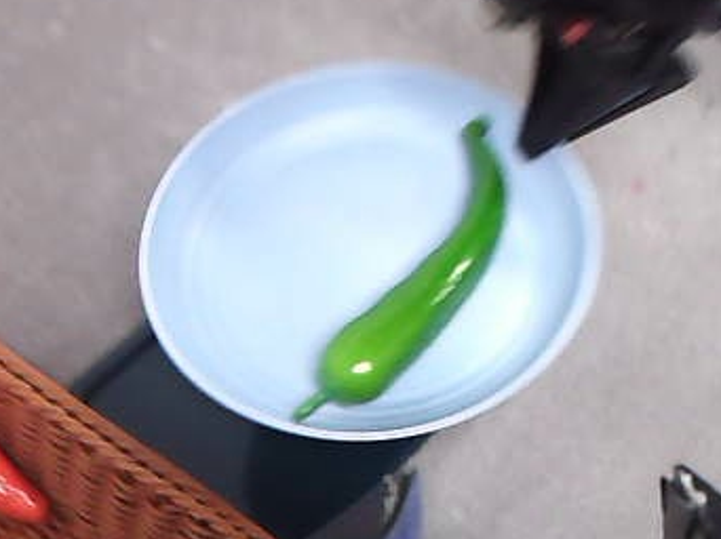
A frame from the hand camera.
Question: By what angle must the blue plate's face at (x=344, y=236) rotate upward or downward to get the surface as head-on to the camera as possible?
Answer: Turn it 32 deg down

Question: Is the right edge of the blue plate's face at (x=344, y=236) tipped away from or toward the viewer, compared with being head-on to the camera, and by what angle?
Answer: 4 deg toward

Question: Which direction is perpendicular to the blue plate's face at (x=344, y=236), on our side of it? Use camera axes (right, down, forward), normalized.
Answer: x=-0.05, y=-0.51, z=-0.86

